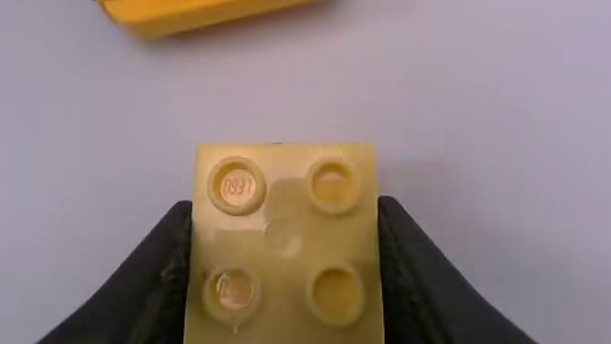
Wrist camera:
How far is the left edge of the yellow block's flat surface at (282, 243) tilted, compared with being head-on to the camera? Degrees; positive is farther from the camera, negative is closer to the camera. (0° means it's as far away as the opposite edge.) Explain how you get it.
Normal (right, down, forward): (0.00, -0.12, -0.99)
Result: 3
